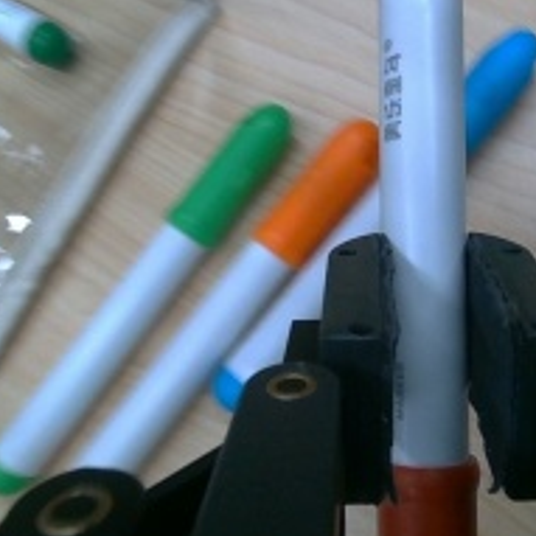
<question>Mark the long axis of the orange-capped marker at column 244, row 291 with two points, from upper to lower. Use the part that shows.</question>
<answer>column 376, row 127 and column 95, row 477</answer>
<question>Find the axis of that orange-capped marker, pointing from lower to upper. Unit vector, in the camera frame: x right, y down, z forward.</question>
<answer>(0.62, -0.78, -0.07)</answer>
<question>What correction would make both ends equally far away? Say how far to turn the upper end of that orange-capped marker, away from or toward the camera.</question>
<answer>Turn it 8° away from the camera</answer>
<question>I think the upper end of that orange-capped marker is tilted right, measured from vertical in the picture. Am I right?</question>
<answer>Yes</answer>
